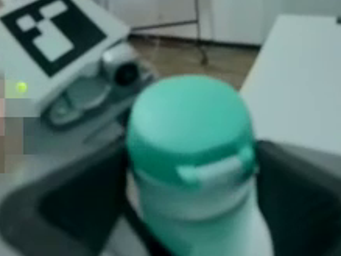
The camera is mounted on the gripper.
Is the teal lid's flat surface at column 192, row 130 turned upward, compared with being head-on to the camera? Yes.
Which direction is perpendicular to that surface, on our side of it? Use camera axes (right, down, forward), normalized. (0.03, -0.44, -0.90)
